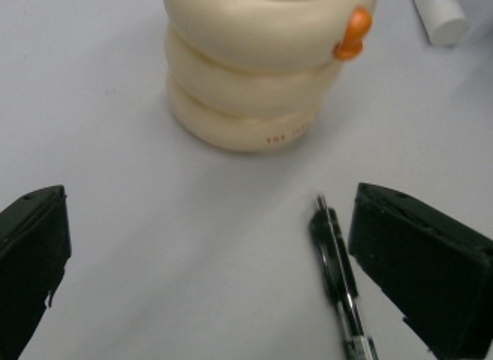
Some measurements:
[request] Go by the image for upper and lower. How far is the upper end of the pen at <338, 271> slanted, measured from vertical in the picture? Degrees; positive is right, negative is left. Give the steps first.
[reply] Ends: upper <317, 196>; lower <361, 359>
Result: -15
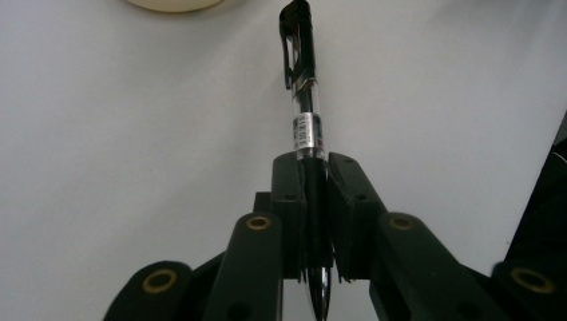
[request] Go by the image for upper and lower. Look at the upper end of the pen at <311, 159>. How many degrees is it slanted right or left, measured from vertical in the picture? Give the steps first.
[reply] Ends: upper <297, 0>; lower <323, 320>
Result: 5 deg left
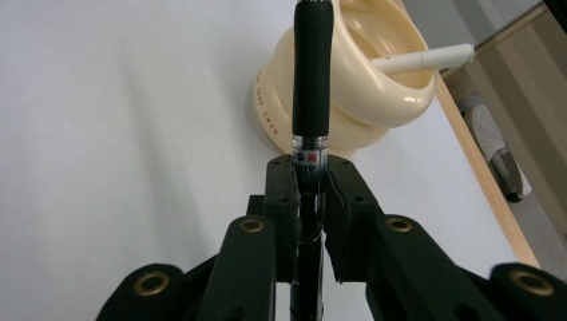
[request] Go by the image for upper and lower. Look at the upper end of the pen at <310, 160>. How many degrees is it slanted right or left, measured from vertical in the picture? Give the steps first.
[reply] Ends: upper <313, 0>; lower <307, 320>
Result: 1 deg right
